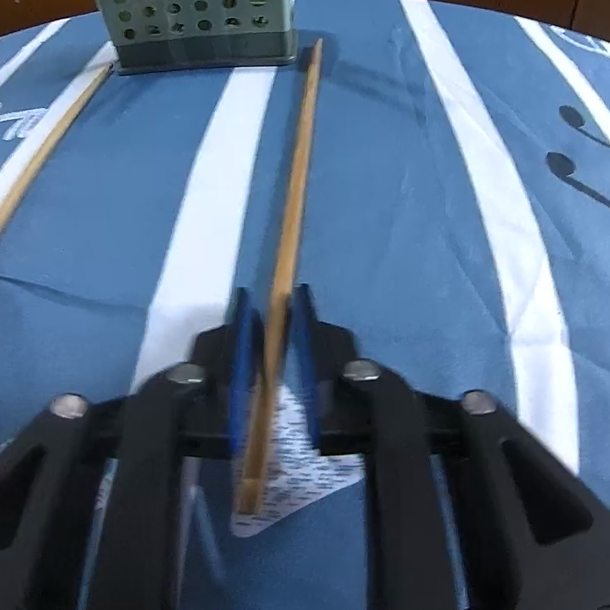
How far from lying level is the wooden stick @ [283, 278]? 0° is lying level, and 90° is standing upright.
0 degrees
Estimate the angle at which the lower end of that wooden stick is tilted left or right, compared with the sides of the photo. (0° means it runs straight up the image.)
left by 9 degrees
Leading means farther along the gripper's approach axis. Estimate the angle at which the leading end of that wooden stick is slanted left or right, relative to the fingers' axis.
right by 10 degrees
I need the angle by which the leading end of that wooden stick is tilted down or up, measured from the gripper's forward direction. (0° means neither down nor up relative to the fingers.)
up by 36 degrees
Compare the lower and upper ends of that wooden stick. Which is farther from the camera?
the upper end
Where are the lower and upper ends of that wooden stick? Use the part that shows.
[245, 513] and [316, 38]
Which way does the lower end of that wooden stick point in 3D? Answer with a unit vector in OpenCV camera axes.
[-0.10, 0.90, -0.42]
